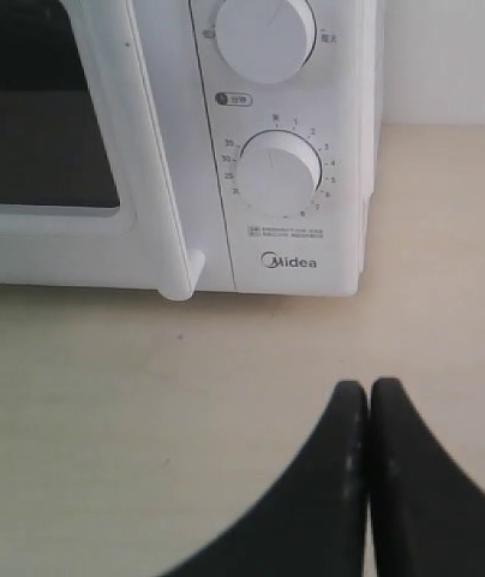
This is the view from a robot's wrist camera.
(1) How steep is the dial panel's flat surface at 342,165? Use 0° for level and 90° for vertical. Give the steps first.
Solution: Normal (right, down, forward): [-0.22, 0.64, -0.74]
Up: [-0.11, -0.79, -0.60]
Result: 87 degrees
